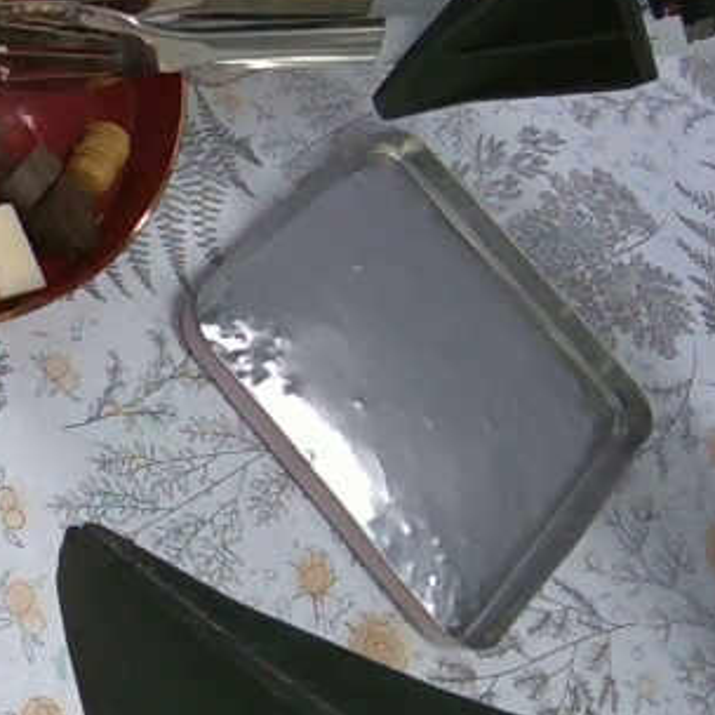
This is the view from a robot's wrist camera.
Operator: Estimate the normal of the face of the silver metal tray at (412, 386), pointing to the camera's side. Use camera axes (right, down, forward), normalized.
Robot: [0.67, -0.34, -0.66]
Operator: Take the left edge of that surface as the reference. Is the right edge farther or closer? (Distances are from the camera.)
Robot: farther
